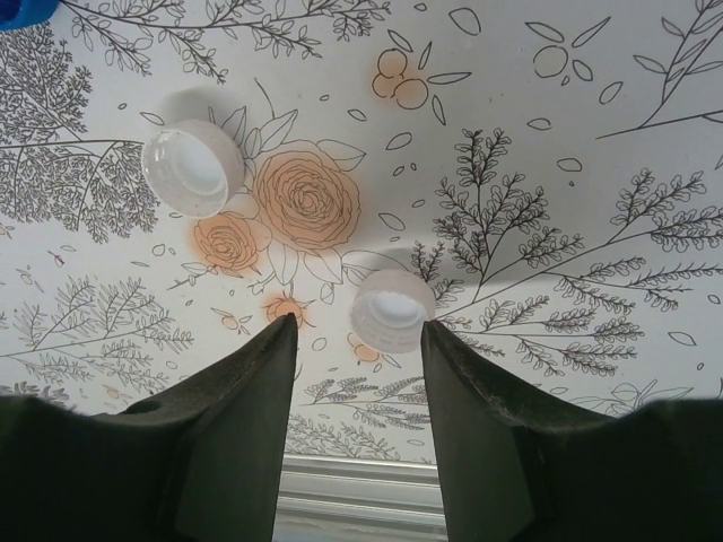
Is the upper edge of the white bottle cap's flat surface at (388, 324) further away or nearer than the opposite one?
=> Nearer.
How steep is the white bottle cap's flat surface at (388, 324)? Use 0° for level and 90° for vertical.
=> 10 degrees.
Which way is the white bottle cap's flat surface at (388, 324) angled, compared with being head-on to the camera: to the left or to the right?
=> To the left.
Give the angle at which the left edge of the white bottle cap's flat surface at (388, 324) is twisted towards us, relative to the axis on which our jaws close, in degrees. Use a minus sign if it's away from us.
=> -17
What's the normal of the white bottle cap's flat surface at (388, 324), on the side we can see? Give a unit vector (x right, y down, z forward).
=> [-0.30, 0.41, -0.86]
